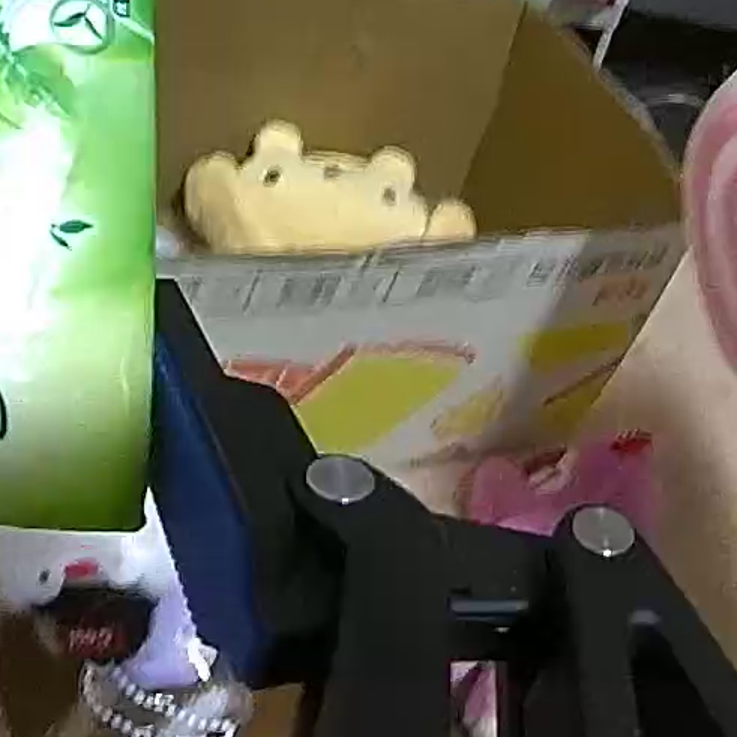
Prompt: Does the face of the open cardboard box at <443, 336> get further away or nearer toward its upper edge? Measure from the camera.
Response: nearer

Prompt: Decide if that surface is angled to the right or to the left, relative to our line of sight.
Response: right

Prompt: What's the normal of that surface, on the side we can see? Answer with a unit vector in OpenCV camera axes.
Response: [0.28, 0.79, -0.55]

